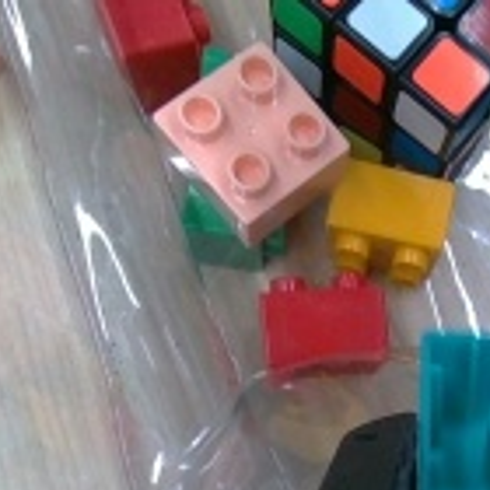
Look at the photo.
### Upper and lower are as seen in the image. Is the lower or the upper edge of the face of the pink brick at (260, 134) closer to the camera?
The lower edge

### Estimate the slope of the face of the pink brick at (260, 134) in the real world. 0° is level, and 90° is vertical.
6°

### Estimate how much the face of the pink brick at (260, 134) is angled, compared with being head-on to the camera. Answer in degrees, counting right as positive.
6

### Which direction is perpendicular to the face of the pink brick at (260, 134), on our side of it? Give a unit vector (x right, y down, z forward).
(0.08, -0.23, -0.97)

